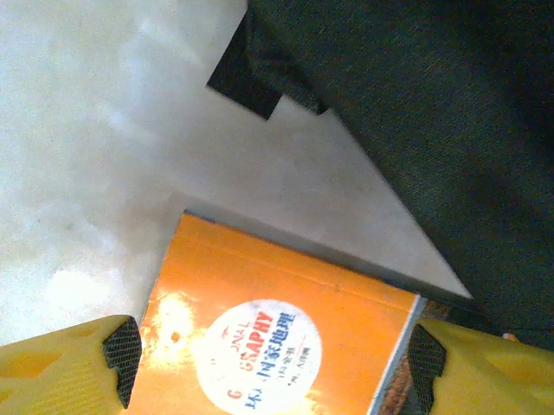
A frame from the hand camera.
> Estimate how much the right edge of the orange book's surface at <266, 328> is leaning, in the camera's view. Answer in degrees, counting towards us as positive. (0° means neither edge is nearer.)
-10
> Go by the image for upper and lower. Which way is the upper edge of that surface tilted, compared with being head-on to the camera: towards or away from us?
Towards
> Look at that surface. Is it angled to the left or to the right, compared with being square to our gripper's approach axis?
Right
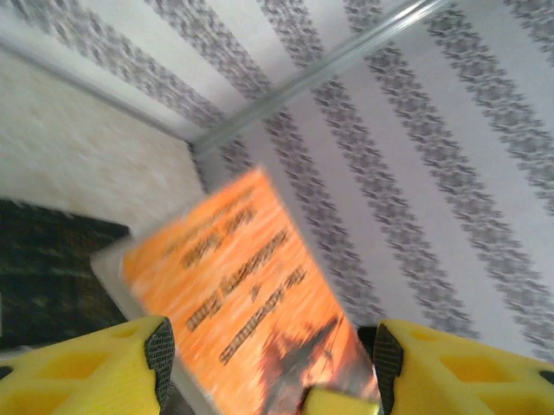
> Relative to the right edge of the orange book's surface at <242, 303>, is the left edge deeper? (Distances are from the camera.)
No
